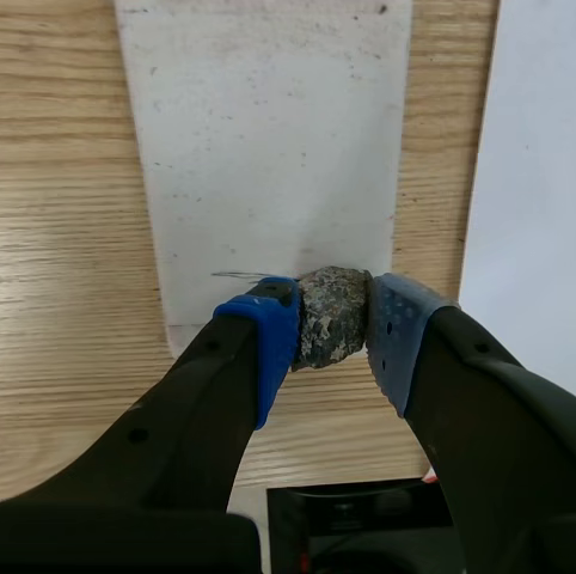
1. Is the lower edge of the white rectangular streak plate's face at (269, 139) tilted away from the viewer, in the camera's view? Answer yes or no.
Yes.
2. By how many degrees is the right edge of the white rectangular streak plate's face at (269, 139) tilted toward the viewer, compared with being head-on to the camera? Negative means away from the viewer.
-3
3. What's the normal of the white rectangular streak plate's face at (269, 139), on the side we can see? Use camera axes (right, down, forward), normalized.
[0.09, 0.45, -0.89]
